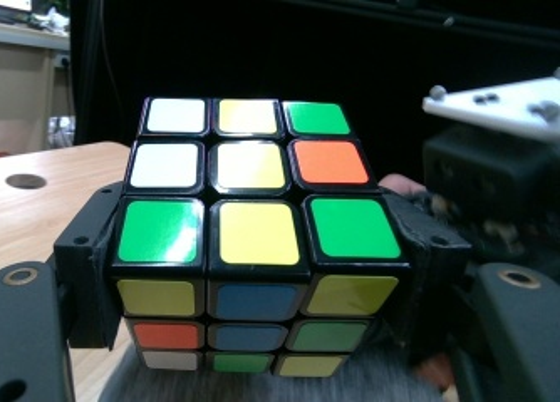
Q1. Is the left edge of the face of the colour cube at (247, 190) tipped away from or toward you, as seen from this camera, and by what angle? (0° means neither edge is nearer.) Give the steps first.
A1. Normal (right, down, forward): (0.14, -0.64, -0.75)
Result: 6° toward

